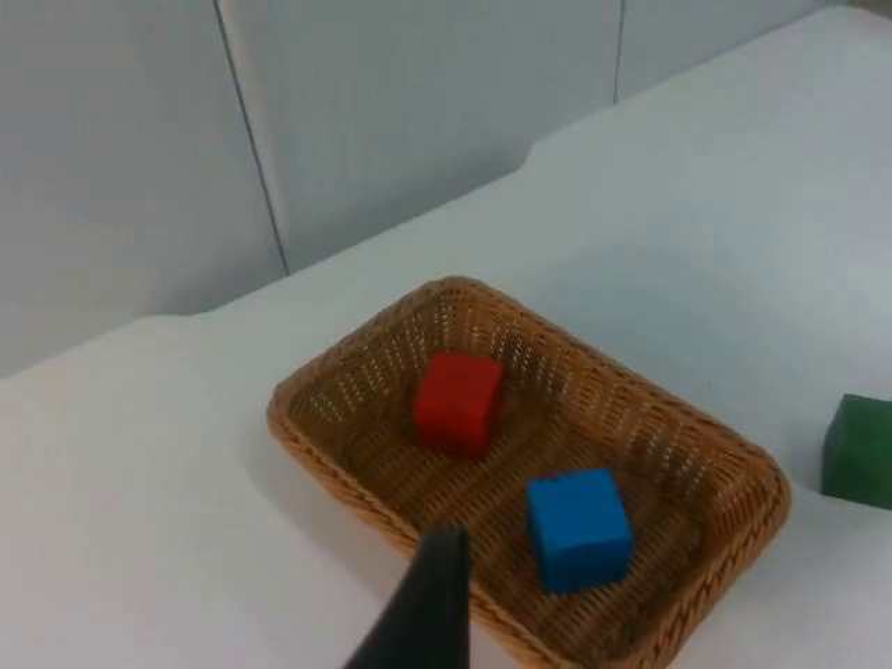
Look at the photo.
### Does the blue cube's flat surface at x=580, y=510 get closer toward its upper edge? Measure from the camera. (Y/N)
N

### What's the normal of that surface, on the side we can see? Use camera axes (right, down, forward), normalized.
(-0.07, -0.71, -0.70)

